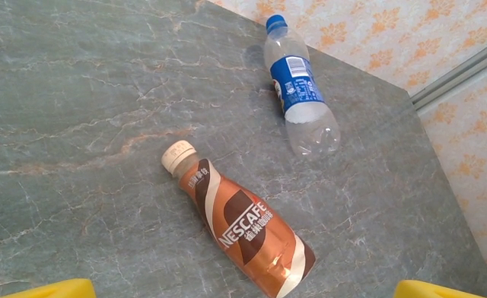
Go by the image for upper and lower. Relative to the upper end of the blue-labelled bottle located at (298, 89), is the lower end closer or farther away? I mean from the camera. Closer
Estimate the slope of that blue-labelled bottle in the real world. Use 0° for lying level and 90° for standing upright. 1°
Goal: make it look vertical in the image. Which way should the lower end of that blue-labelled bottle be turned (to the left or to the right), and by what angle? Turn it left by 19°
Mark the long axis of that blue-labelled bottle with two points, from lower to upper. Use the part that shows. (321, 155) and (272, 16)
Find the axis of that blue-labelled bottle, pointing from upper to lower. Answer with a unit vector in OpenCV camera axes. [0.21, 0.86, -0.46]
